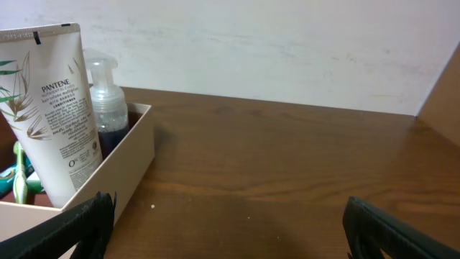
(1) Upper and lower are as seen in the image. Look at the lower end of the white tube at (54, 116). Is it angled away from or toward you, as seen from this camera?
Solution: away
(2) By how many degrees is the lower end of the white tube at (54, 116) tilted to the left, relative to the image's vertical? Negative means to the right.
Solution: -16
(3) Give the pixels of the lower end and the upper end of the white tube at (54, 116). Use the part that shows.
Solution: (78, 201) and (26, 20)
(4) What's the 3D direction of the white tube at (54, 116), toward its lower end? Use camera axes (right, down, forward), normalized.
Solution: (-0.04, 0.91, 0.41)
